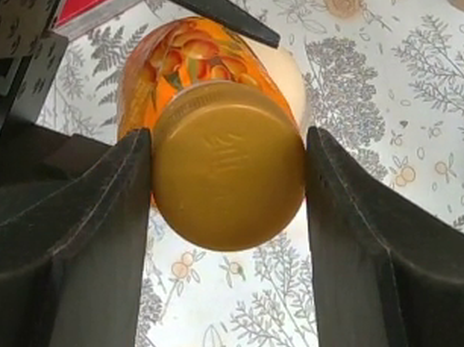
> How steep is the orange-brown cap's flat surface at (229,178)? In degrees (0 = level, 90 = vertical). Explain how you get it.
Normal (right, down, forward): x=0.09, y=0.33, z=-0.94
Up: x=-0.17, y=-0.04, z=-0.99
Result: 26°
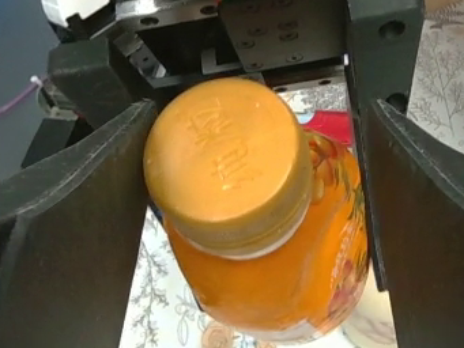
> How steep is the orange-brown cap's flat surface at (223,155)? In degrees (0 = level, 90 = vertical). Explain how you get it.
Normal (right, down, forward): x=-0.24, y=-0.33, z=-0.91
Up: x=-0.12, y=-0.50, z=-0.86
Result: 13°
